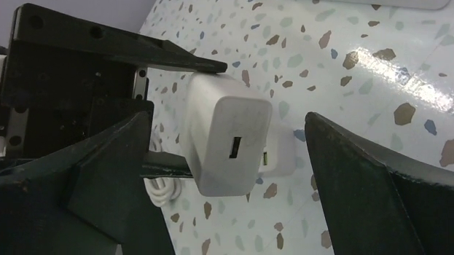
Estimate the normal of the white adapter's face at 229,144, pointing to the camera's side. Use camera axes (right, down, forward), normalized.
(0.38, 0.36, -0.85)

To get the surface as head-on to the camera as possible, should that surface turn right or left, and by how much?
Turn it 25° left.

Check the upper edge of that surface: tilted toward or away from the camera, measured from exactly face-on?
Toward.

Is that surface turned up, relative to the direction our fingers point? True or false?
True.

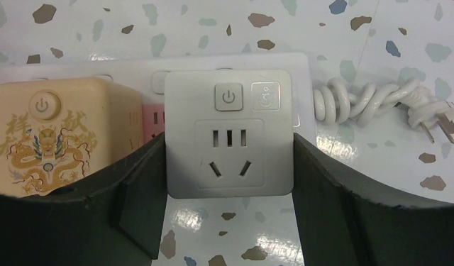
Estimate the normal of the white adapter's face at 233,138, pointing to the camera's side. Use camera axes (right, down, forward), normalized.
(0.00, 0.10, -1.00)

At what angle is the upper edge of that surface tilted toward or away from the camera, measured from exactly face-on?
7° toward.

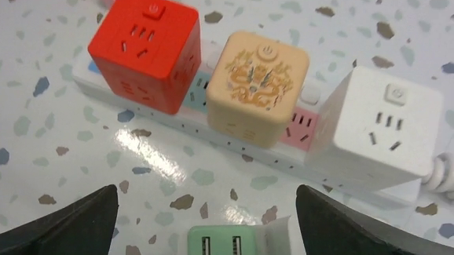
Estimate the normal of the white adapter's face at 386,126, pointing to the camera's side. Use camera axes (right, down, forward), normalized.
(0.03, -0.34, -0.94)

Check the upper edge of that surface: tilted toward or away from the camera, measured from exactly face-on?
Away.

